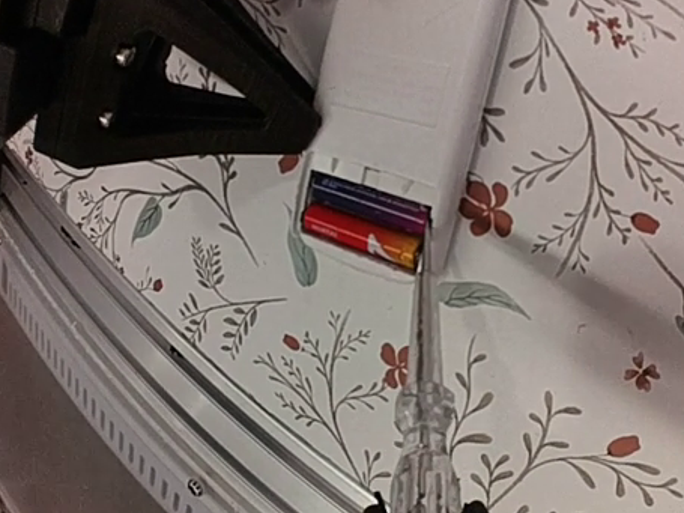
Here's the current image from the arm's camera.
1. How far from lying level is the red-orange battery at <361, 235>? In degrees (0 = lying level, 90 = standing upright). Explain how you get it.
Ends: left <304, 213>; right <419, 257>
Axis, right to left (right, down, forward): (-0.81, -0.33, 0.48)
Up: (-0.55, 0.13, -0.83)
Result: 0 degrees.
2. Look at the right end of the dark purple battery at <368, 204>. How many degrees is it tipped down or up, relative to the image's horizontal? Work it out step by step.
Ends: right <427, 223>; left <308, 185>
Result: Down by 18 degrees.
